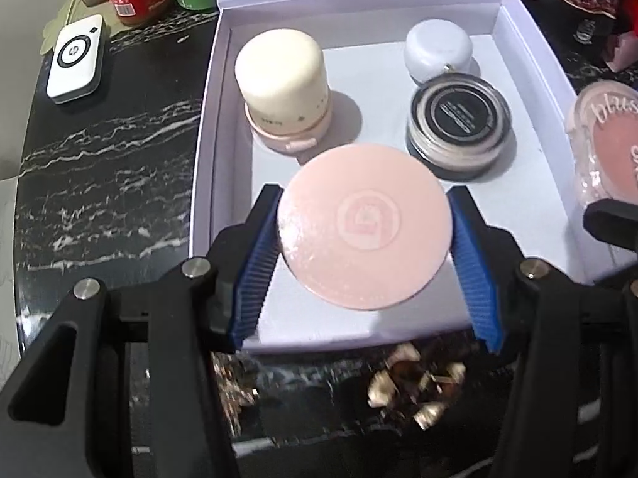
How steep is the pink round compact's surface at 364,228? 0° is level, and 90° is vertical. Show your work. Normal (right, down, forward): (-0.10, -0.22, -0.97)
Up: (-0.12, -0.26, -0.96)
Result: 3 deg
